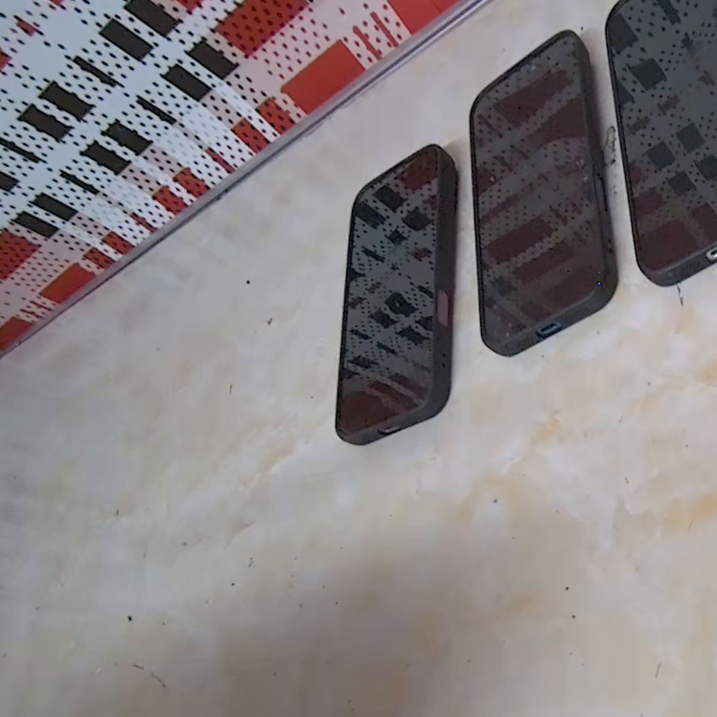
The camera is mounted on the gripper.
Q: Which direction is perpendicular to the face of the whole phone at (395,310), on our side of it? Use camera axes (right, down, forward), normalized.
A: [-0.79, -0.38, -0.48]
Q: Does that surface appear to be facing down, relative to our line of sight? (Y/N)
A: N
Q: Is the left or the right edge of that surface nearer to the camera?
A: the right edge
